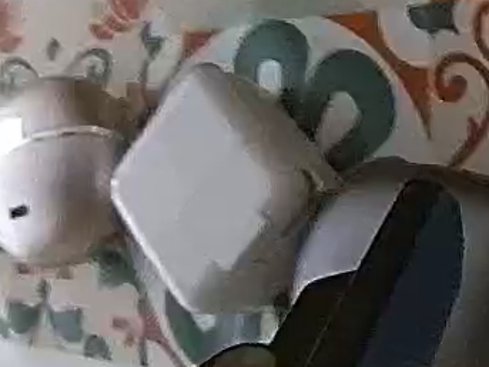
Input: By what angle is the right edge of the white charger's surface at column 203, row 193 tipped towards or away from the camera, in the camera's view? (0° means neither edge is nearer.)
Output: 40 deg towards the camera
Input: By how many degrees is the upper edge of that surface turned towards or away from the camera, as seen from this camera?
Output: 7 deg away from the camera
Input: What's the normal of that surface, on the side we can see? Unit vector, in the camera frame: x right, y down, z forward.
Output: x=-0.61, y=-0.10, z=-0.79
